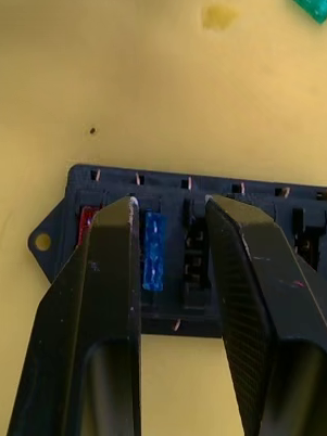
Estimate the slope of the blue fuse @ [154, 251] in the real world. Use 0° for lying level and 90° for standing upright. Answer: 7 degrees
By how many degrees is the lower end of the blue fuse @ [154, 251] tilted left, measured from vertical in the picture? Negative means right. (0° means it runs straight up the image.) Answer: 1
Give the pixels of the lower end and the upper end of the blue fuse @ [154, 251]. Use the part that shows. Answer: [153, 291] and [154, 212]
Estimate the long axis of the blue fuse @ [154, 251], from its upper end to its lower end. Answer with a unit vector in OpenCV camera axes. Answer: x=-0.02, y=0.99, z=-0.16
